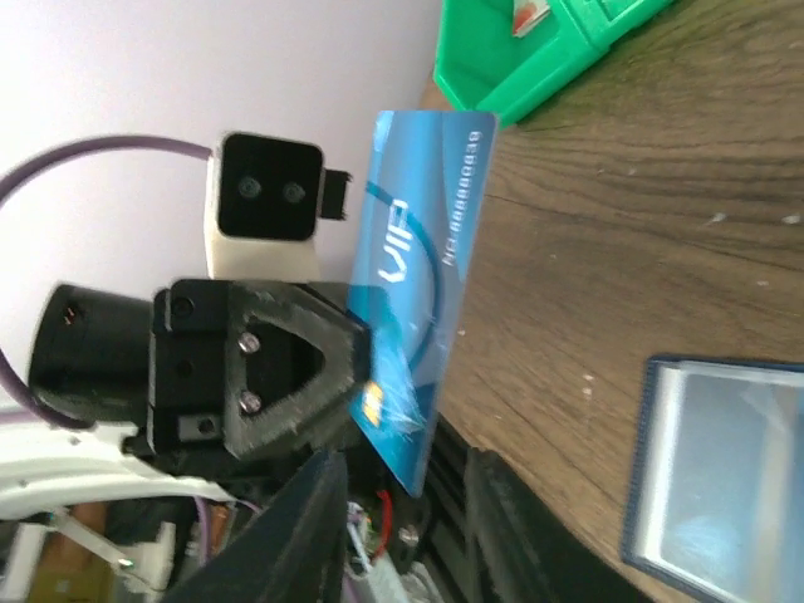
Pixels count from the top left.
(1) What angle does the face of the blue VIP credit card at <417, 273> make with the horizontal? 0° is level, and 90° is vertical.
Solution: 15°
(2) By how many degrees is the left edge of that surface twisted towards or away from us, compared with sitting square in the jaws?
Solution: 60° away
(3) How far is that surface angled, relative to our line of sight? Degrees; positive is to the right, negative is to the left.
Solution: -59
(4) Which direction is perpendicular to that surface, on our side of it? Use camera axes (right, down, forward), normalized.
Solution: (-0.87, -0.02, -0.49)
